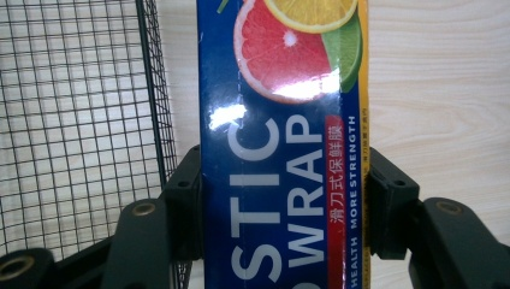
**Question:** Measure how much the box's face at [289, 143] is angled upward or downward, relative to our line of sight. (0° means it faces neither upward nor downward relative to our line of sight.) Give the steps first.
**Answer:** Normal (right, down, forward): x=-0.04, y=0.00, z=-1.00
Result: 0 degrees

